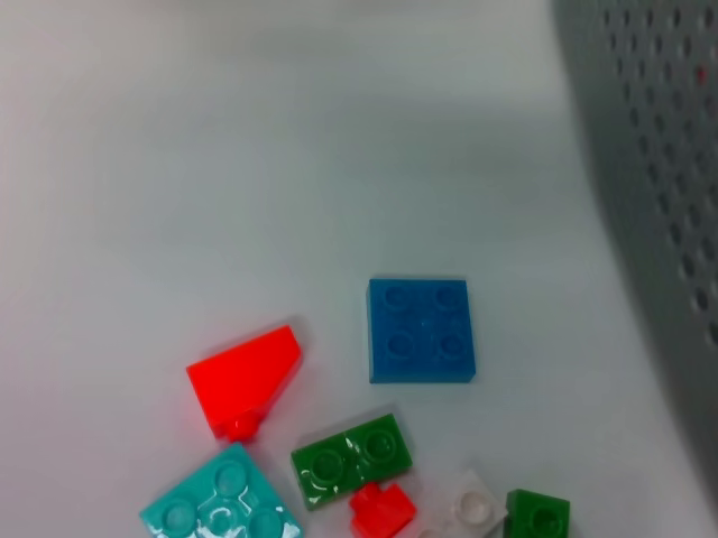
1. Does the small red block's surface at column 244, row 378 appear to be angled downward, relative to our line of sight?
no
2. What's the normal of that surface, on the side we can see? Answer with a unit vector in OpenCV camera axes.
x=0.12, y=-0.40, z=-0.91
